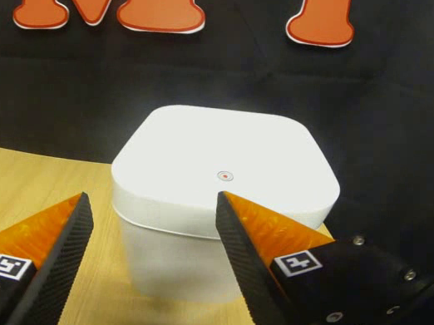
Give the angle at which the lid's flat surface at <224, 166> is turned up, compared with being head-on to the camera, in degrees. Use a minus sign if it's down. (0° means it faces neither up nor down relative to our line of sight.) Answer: 54
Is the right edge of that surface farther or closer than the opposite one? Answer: farther
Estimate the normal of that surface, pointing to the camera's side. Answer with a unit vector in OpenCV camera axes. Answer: [0.16, -0.81, -0.57]
